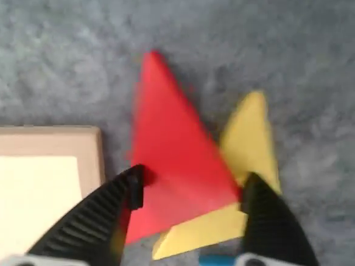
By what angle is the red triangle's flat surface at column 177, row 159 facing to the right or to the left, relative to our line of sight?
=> To the left by 16°.
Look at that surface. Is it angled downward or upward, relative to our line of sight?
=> Downward.
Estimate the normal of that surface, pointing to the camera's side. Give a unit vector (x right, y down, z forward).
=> [-0.25, 0.35, -0.90]
